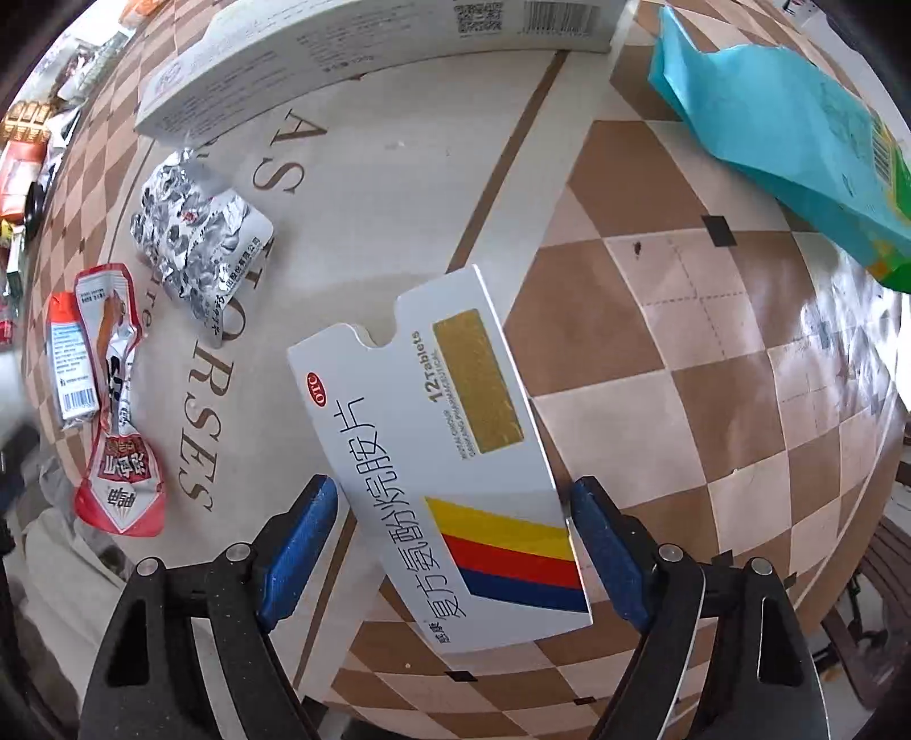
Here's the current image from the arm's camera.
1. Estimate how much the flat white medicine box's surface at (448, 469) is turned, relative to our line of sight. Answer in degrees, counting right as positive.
-11
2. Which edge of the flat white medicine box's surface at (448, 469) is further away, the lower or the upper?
lower
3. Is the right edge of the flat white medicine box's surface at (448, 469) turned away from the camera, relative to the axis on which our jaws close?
no
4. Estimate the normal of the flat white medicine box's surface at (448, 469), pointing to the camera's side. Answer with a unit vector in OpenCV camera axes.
(-0.16, 0.12, -0.98)
